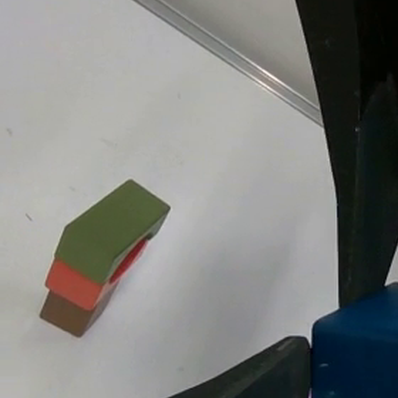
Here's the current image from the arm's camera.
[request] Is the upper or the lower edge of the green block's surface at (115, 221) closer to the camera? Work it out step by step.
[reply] Normal (right, down, forward): [0.39, -0.61, -0.69]
Result: The lower edge.
